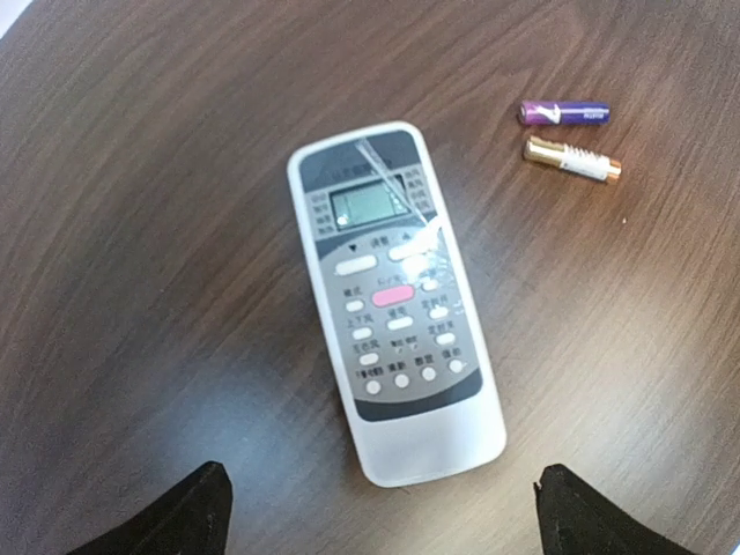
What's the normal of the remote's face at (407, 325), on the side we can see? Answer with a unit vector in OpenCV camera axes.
(-0.10, -0.11, -0.99)
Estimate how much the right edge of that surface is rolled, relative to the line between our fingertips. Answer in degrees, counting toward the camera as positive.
4
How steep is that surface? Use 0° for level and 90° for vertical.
1°
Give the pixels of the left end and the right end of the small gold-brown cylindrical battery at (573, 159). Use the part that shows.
(524, 146) and (620, 174)
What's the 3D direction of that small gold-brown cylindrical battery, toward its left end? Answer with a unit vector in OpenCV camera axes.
(-0.97, -0.21, 0.15)
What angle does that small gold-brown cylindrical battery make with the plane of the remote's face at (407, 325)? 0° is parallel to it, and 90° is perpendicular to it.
1°
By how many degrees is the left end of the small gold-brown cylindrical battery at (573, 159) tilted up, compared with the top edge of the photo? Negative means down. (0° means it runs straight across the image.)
16
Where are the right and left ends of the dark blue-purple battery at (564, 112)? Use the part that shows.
(610, 114) and (519, 112)
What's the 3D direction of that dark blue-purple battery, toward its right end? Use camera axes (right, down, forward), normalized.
(0.99, -0.11, -0.07)
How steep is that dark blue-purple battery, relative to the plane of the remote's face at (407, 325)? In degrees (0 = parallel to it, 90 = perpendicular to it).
1°
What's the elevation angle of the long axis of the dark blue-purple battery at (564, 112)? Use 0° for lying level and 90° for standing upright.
1°
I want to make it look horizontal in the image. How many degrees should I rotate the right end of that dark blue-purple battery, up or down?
turn it 1° up
